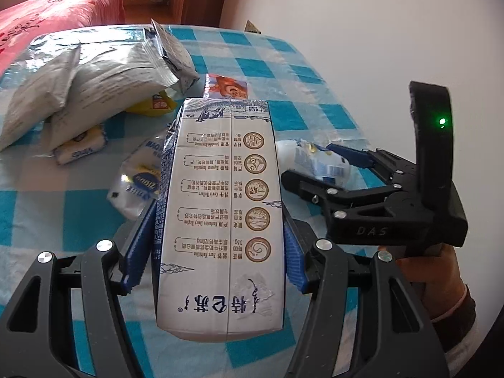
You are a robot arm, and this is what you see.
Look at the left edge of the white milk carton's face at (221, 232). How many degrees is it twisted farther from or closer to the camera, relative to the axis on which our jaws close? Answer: closer by 1 deg
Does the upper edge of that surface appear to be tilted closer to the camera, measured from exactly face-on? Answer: no
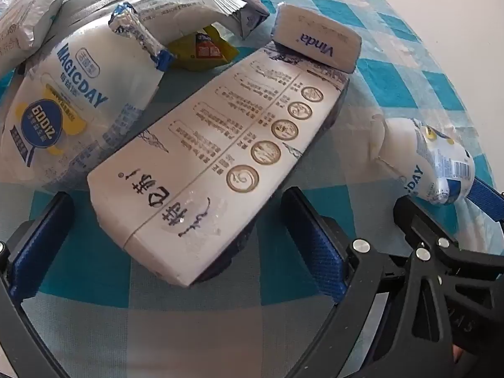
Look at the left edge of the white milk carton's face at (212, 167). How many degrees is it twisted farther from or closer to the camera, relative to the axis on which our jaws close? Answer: farther by 5 deg
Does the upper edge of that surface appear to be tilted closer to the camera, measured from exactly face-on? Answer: no
